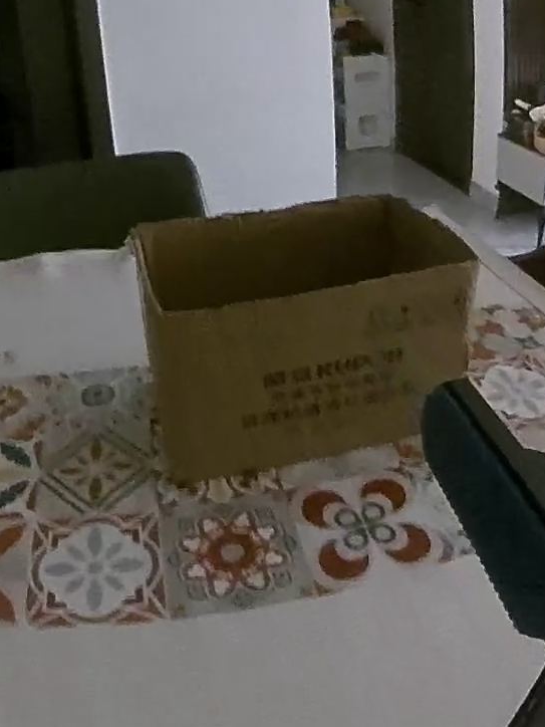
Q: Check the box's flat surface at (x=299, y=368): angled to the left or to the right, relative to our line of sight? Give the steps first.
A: Normal (right, down, forward): [0.26, 0.57, -0.78]
Result: Right.
